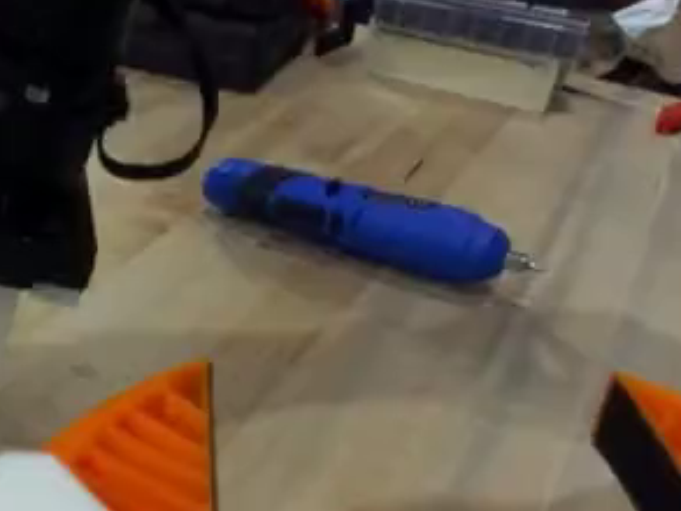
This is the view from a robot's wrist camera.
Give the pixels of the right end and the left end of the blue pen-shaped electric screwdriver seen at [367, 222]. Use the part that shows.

[537, 269] and [205, 178]

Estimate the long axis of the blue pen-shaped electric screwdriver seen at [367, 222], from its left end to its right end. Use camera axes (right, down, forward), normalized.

(0.93, 0.28, -0.26)

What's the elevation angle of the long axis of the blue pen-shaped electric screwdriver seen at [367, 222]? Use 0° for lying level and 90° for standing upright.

1 deg

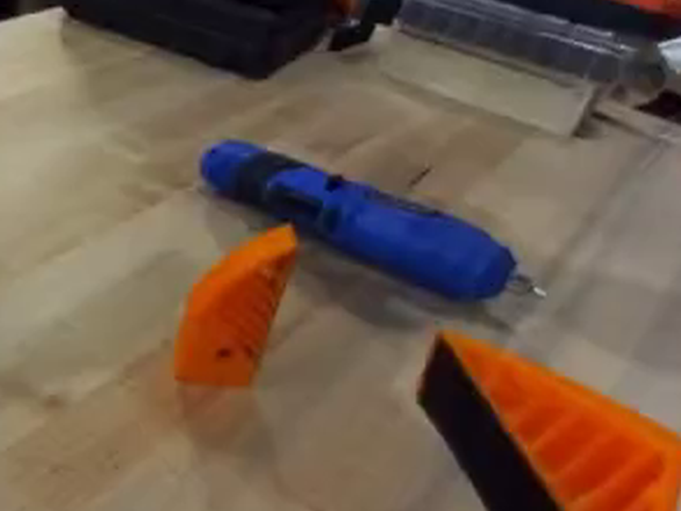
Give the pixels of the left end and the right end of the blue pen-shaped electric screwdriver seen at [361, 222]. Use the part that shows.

[205, 155] and [537, 297]

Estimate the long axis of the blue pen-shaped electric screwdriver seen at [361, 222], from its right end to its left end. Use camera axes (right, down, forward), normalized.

(-0.87, -0.43, 0.23)

